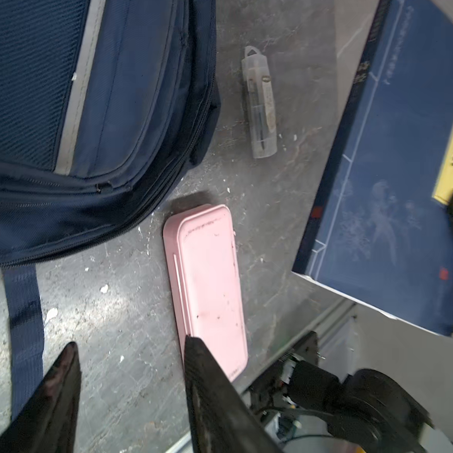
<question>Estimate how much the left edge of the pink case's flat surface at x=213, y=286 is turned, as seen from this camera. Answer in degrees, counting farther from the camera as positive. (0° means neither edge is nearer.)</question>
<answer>-51</answer>
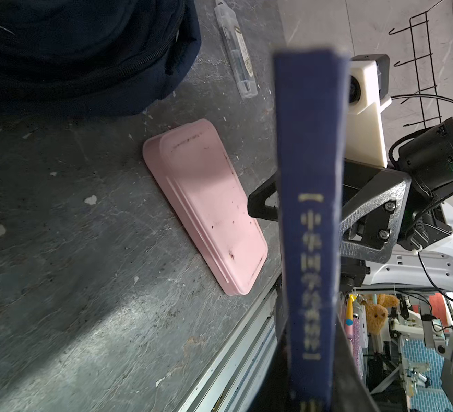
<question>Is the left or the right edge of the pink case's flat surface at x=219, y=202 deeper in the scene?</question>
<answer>right</answer>
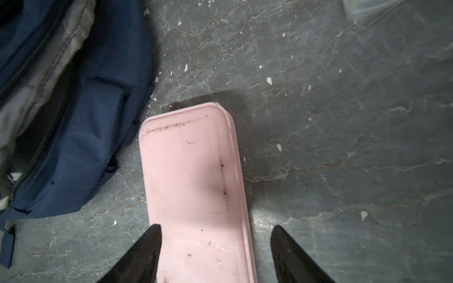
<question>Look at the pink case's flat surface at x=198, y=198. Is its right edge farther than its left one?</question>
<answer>no</answer>
